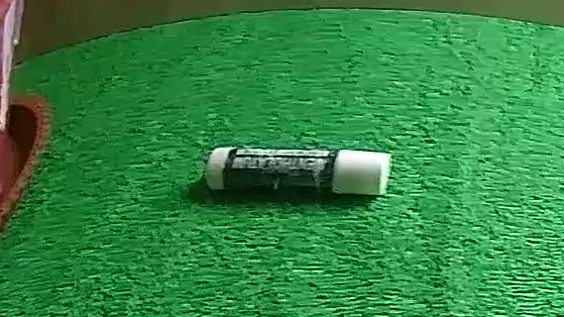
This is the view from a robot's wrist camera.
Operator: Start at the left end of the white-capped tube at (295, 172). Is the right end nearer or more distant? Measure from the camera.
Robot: nearer
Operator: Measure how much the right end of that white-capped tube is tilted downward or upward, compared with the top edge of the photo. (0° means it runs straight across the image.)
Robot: downward by 2°
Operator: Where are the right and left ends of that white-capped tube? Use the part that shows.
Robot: (389, 177) and (202, 172)
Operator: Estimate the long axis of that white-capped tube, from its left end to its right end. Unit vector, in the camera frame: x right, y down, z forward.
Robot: [0.96, 0.09, -0.26]
